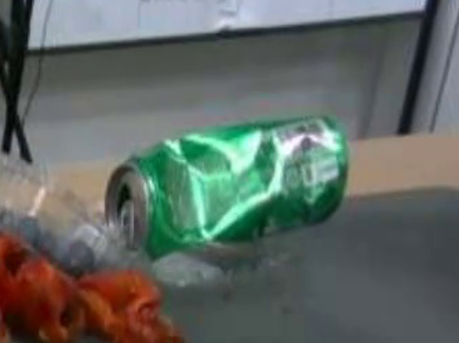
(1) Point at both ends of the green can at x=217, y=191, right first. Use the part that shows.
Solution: x=348, y=163 and x=106, y=215
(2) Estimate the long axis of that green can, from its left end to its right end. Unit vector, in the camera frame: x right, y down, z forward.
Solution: (0.81, -0.08, 0.58)
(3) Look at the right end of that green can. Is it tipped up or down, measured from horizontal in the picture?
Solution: Up.
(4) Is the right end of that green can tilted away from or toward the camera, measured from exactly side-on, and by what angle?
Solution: 35 degrees away.
